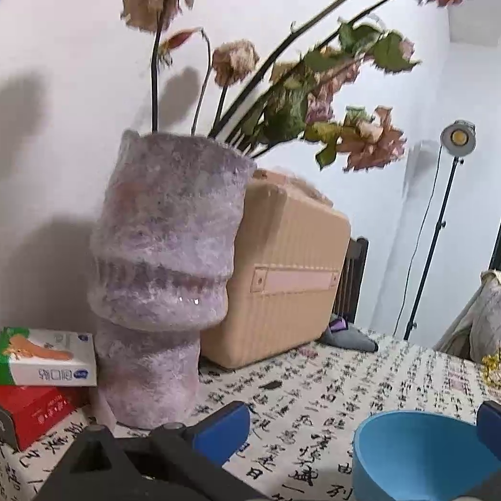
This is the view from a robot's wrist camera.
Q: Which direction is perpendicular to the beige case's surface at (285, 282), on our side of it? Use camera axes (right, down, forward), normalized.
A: x=0.78, y=0.22, z=-0.58
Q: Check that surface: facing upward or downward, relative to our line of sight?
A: downward
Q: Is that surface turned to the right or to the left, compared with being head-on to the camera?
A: to the right
